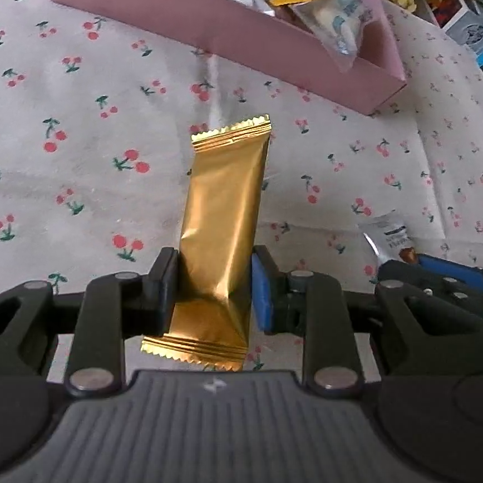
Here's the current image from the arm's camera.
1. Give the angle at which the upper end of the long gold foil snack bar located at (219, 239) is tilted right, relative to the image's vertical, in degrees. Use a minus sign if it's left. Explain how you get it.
Ends: upper (233, 111); lower (205, 366)
Result: 6
